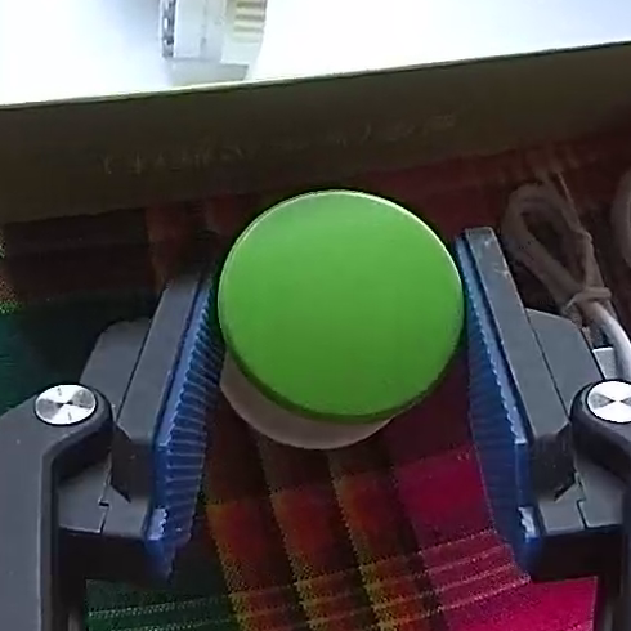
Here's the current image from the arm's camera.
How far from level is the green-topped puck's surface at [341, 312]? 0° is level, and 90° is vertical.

5 deg

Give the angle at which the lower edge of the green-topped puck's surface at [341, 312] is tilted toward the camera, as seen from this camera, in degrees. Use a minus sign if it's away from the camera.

17

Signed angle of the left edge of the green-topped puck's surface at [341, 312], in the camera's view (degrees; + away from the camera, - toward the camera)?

-7

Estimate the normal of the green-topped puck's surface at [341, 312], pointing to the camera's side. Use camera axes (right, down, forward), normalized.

[0.09, -0.29, -0.95]

